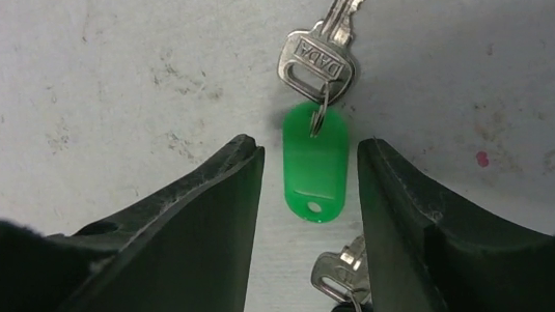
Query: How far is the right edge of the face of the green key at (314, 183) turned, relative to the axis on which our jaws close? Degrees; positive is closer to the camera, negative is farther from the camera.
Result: 17
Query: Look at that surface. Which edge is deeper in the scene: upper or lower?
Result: The lower edge.
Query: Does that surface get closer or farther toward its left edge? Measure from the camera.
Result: Farther.
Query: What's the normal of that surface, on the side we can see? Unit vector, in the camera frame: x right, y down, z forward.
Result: x=-0.36, y=0.58, z=-0.73
